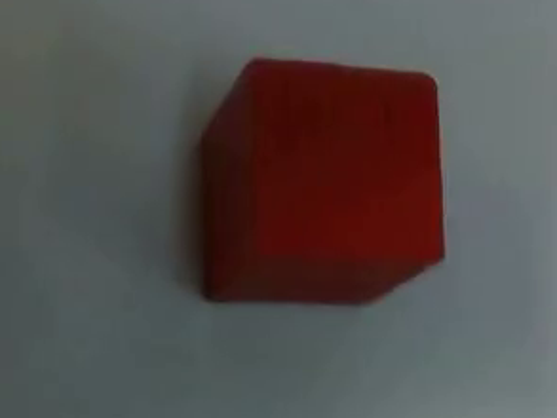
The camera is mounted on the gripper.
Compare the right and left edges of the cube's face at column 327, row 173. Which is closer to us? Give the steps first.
Normal (right, down, forward): [0.31, -0.32, -0.89]
Result: Left.

